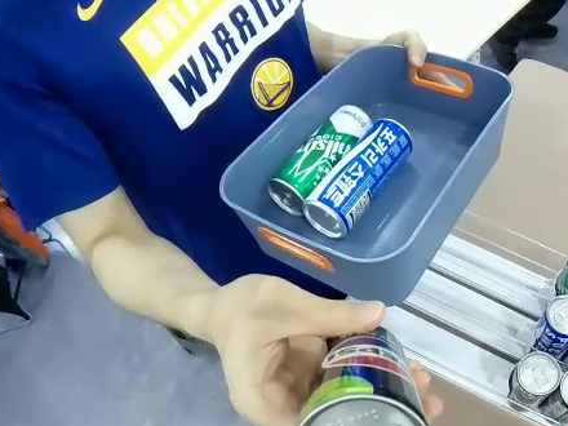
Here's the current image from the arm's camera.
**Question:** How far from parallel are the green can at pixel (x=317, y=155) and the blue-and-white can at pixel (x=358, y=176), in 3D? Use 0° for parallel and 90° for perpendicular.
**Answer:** 2°

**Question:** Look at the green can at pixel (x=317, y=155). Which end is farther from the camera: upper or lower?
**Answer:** Upper

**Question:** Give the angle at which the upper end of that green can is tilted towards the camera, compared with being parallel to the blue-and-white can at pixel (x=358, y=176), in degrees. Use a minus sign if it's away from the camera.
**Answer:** 0

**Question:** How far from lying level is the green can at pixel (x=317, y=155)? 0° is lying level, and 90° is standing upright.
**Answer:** 3°

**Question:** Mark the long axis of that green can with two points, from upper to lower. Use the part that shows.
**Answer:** (x=362, y=110) and (x=274, y=201)

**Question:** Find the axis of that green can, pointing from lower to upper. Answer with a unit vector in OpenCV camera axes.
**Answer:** (0.62, -0.70, 0.36)

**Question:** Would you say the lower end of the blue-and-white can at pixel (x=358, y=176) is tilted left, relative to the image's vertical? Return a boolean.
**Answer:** True

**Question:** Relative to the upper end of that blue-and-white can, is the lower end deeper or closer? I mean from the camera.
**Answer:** Closer

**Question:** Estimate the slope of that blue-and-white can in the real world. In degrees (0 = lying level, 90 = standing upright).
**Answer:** 2°

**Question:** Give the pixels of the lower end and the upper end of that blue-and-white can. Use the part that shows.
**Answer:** (x=316, y=229) and (x=401, y=125)

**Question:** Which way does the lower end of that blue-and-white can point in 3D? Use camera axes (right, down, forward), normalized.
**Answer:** (-0.59, 0.72, -0.36)

